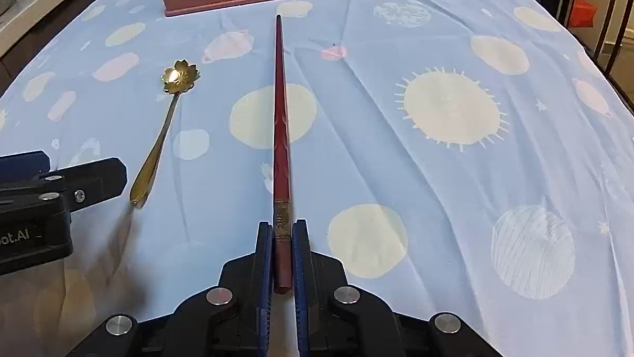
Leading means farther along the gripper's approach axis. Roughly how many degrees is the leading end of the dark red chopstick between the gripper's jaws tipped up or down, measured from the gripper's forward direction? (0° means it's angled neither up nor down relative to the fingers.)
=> up by 31 degrees
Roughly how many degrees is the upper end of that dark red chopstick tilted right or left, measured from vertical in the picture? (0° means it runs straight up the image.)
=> left by 1 degree
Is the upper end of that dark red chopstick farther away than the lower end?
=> yes
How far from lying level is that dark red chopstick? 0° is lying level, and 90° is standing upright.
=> 2 degrees
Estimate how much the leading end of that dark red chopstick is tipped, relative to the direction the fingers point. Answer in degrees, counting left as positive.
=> 2
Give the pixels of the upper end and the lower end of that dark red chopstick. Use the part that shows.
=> [278, 14] and [285, 294]
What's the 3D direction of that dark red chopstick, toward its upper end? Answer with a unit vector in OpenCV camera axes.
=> [-0.09, -0.77, 0.63]
